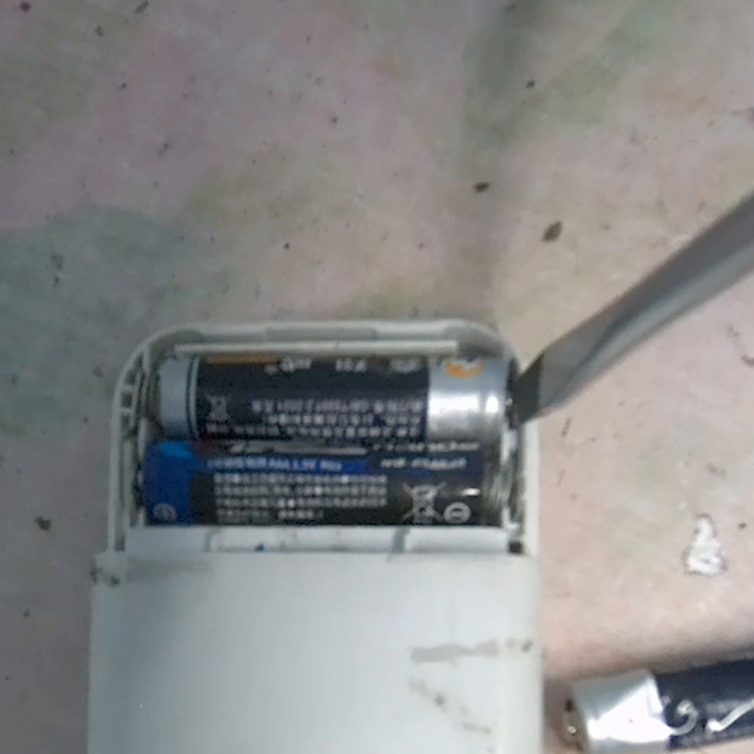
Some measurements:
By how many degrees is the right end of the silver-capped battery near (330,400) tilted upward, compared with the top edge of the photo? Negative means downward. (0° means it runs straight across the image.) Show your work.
Ends: right (507,403); left (155,397)
Result: -1
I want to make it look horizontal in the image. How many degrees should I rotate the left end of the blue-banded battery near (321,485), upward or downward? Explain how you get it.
Ends: left (141,482); right (503,489)
Result: Turn it down by 1 deg
